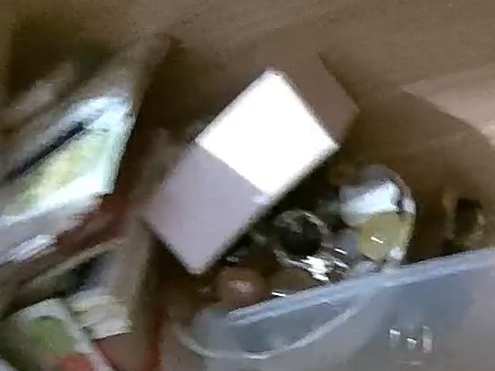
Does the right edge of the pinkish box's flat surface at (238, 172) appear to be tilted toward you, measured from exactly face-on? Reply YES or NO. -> YES
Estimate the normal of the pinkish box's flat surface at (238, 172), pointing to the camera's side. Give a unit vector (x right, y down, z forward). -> [-0.24, 0.33, -0.91]
